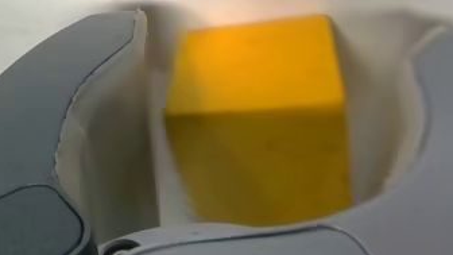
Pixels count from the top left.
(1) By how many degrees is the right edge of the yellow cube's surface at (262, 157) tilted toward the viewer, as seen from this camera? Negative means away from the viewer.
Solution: 0
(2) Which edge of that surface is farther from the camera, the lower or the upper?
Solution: lower
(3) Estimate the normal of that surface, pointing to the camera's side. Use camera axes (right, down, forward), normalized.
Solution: (-0.06, 0.51, -0.86)
